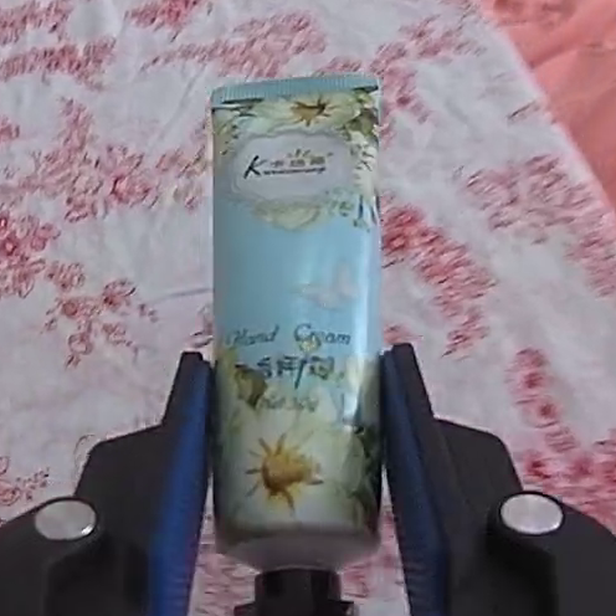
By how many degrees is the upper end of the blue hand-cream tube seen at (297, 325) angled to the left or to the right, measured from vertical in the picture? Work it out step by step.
Ends: upper (295, 74); lower (299, 574)
Result: 0 degrees
